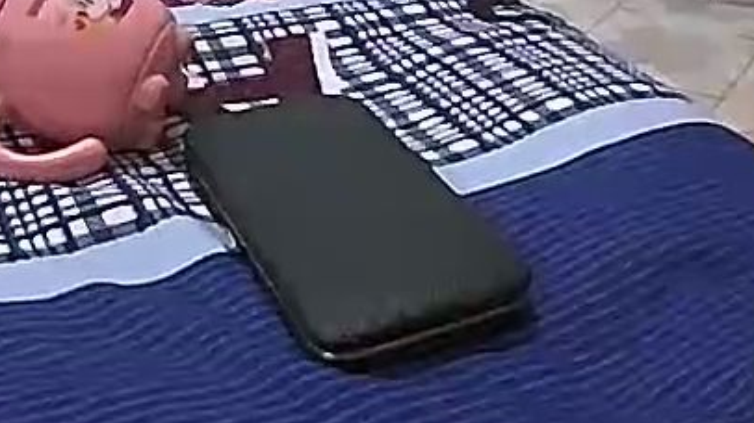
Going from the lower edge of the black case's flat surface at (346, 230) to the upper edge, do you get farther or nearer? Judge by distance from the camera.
Farther
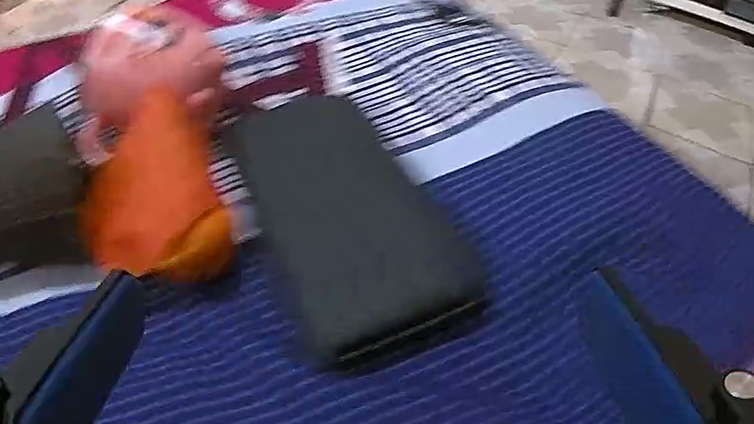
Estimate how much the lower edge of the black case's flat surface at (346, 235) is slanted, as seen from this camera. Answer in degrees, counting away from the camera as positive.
-40
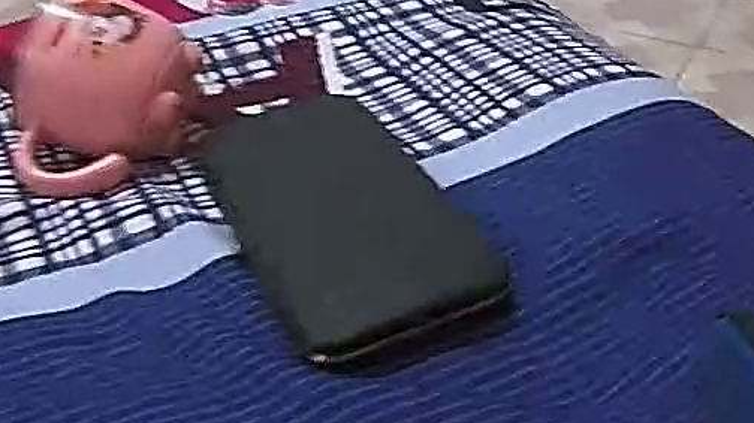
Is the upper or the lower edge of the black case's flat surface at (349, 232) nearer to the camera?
Lower
